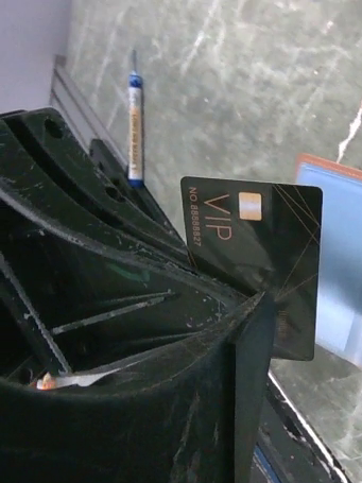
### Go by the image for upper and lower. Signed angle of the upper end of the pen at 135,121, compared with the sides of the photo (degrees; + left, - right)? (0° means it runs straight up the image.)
0

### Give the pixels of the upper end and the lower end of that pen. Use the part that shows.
135,50 and 136,187

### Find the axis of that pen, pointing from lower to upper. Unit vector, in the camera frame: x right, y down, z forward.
[0.00, -0.99, -0.11]

